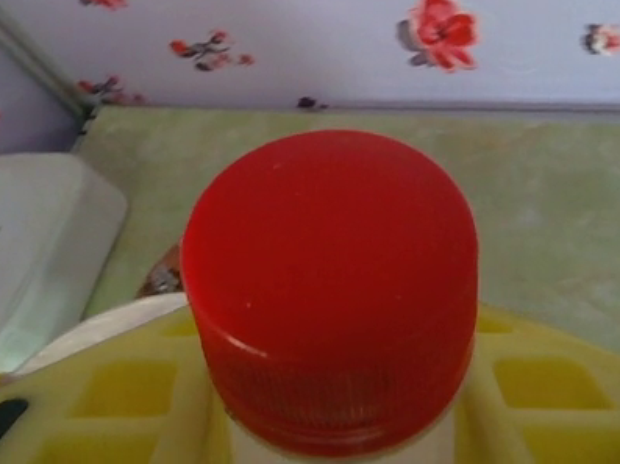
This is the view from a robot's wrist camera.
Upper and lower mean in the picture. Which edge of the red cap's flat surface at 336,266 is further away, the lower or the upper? The upper edge
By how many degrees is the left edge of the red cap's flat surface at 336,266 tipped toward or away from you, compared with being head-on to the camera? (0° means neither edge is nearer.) Away from me by 4 degrees
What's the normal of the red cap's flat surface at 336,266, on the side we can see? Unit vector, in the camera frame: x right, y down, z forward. [-0.08, -0.61, -0.79]
